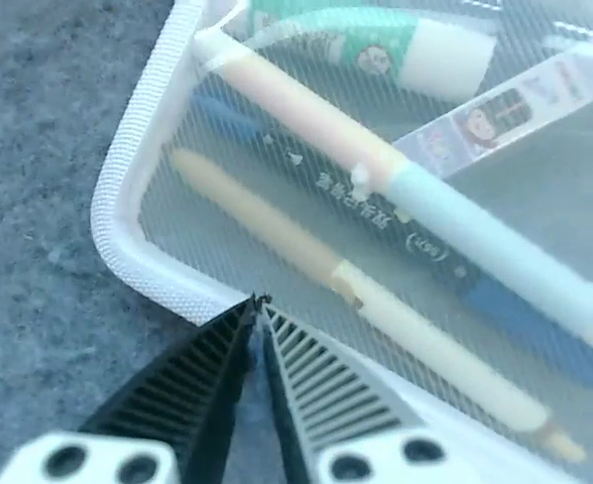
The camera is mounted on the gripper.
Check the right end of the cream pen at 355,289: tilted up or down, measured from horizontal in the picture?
down
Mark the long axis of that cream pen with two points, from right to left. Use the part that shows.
583,460 and 170,151
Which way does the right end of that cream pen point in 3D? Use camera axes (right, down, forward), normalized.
x=0.79, y=0.59, z=-0.15
